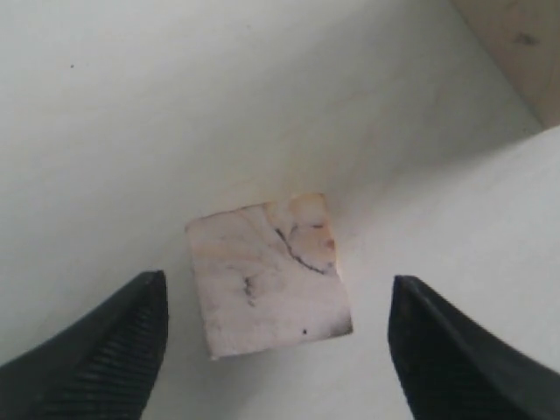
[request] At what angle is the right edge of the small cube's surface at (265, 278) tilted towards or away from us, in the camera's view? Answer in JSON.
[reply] {"direction": "towards", "degrees": 3}
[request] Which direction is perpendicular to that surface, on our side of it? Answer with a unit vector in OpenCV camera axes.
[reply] x=-0.03, y=-0.04, z=-1.00
